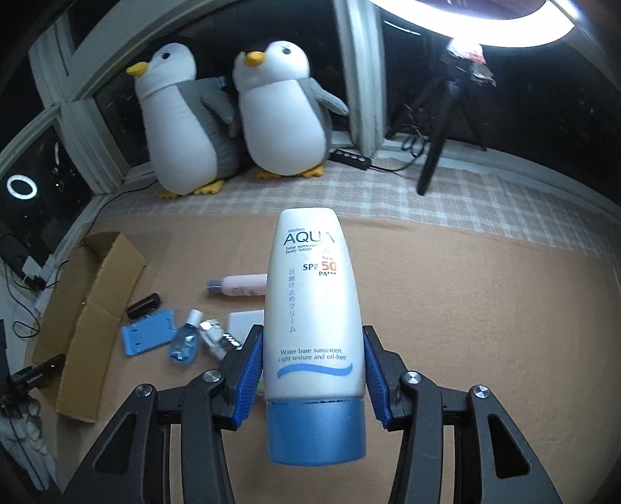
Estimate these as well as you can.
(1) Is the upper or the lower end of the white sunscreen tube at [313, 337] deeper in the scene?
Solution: Upper.
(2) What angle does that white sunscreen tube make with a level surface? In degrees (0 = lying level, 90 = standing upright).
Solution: 4 degrees.
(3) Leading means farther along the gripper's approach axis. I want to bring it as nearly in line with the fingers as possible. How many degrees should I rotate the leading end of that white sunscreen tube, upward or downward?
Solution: Turn it down by 44 degrees.
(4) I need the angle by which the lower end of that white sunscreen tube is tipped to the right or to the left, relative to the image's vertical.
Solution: Right by 1 degree.
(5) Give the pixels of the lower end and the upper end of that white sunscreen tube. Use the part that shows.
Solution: [315, 465] and [310, 207]
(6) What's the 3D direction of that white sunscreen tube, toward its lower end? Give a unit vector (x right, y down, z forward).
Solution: [0.01, 0.82, -0.58]
